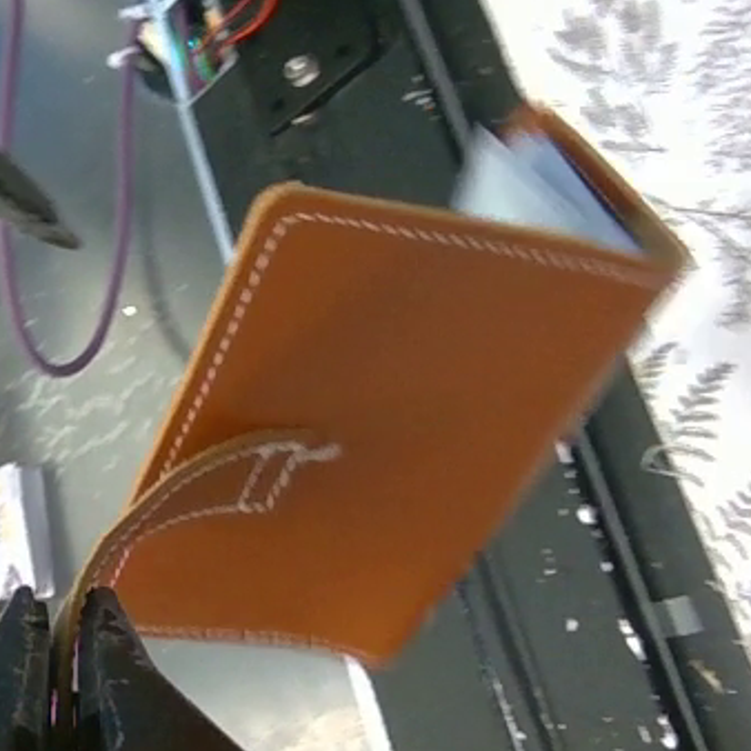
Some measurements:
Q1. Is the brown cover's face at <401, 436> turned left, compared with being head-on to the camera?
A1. no

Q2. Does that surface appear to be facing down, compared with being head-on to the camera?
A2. yes

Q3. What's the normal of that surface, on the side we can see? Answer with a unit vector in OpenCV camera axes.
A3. (0.40, 0.48, -0.78)

